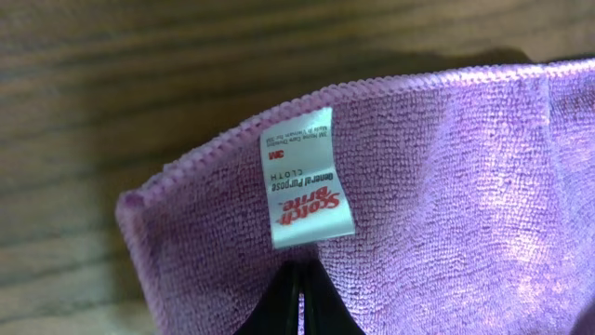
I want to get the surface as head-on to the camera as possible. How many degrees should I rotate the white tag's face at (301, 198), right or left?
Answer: Turn it left by 12°
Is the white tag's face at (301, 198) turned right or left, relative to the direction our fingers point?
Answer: Right
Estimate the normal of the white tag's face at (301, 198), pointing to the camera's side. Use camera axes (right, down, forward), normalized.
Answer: (0.20, 0.03, -0.98)
